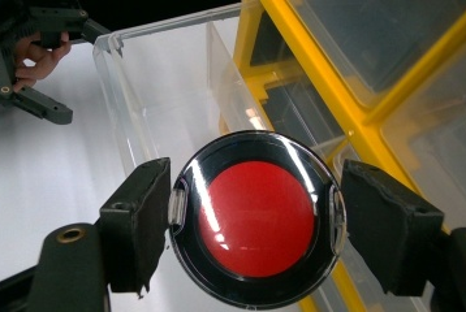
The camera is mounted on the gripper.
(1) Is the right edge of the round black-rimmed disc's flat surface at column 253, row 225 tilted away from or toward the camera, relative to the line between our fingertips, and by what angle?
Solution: toward the camera by 3 degrees
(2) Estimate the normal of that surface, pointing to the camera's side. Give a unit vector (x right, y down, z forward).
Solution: [-0.03, -0.27, -0.96]
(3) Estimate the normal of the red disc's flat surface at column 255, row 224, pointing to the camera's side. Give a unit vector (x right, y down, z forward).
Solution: [-0.01, -0.26, -0.96]
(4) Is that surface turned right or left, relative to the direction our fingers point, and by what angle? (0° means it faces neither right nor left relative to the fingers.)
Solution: left by 2 degrees
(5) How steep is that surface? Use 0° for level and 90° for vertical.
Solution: 13 degrees
